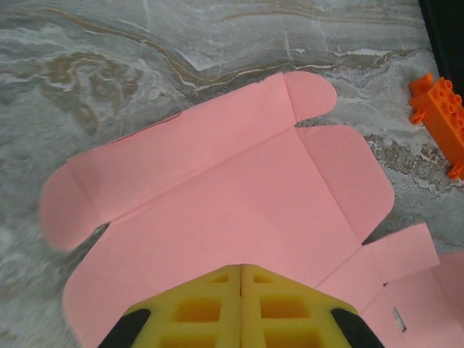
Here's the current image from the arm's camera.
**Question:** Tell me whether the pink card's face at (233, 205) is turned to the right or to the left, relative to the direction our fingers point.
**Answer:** to the right

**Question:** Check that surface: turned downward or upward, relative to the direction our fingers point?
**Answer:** upward

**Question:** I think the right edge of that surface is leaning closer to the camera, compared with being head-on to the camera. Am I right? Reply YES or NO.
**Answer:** NO

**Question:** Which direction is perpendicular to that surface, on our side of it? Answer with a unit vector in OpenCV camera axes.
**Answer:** [0.35, -0.17, -0.92]

